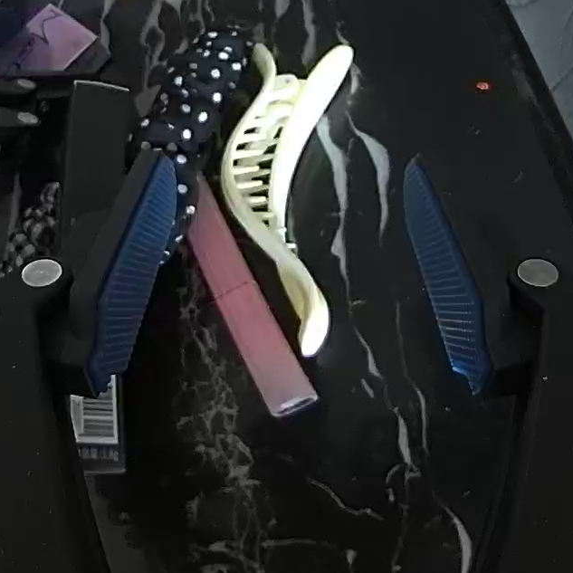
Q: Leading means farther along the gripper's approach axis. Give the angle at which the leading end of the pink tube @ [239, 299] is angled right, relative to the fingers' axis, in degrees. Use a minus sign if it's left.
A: -28
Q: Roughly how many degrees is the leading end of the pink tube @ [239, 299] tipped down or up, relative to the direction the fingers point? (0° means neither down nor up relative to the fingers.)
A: 26° up
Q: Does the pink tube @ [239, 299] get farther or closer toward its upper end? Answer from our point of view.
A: farther
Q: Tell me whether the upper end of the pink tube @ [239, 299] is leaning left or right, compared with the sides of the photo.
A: left
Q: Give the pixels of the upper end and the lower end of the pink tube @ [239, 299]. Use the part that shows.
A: [186, 183] and [298, 411]
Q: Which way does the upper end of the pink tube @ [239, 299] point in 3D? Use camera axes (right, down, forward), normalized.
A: [-0.44, -0.84, 0.33]
